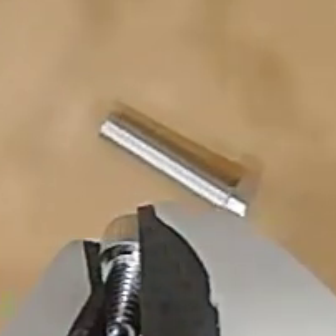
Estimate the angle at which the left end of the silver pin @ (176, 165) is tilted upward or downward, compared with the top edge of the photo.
33 deg up.
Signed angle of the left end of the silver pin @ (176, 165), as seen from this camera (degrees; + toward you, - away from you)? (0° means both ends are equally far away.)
0
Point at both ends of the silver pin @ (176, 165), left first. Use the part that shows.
(104, 117) and (248, 212)
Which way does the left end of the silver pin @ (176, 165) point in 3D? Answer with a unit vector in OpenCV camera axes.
(-0.84, -0.55, 0.02)
